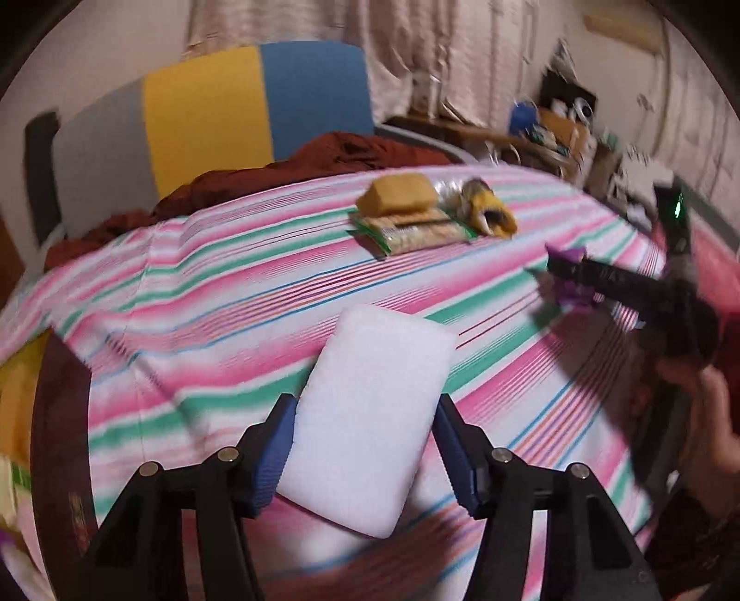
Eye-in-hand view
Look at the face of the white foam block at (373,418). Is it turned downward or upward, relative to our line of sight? Upward.
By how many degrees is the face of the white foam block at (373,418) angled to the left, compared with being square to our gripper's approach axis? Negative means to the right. 2
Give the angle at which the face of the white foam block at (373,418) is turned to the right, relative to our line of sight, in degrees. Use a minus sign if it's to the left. 1
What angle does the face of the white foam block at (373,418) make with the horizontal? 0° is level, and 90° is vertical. 13 deg.
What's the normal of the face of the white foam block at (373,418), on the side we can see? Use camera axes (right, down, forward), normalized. (0.00, -0.55, -0.83)
